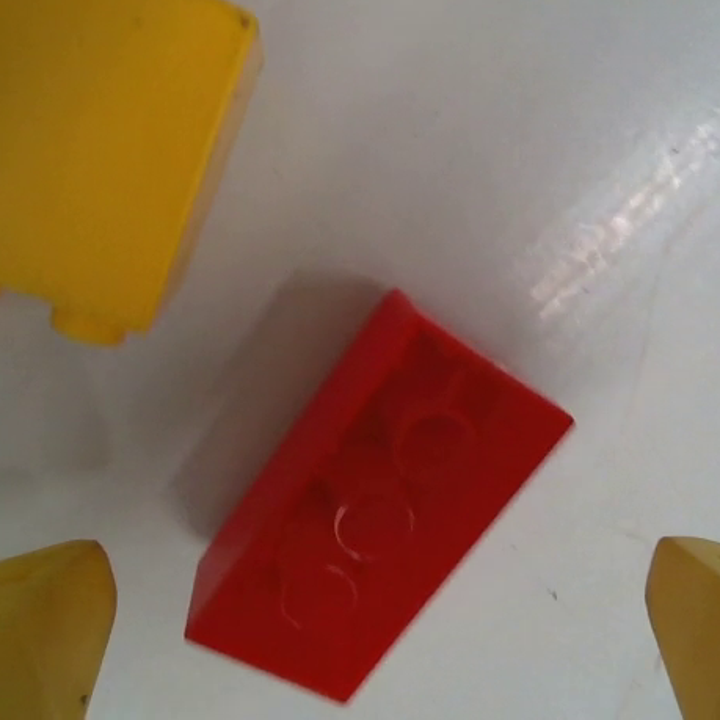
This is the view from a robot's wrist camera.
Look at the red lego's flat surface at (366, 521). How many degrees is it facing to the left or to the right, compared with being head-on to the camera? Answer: right by 8 deg
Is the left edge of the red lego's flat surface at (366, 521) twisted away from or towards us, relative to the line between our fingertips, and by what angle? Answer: towards by 8 deg
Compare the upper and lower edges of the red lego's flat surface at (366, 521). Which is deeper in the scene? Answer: lower
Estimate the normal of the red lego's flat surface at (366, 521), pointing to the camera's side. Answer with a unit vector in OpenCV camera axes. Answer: x=0.11, y=0.31, z=-0.94
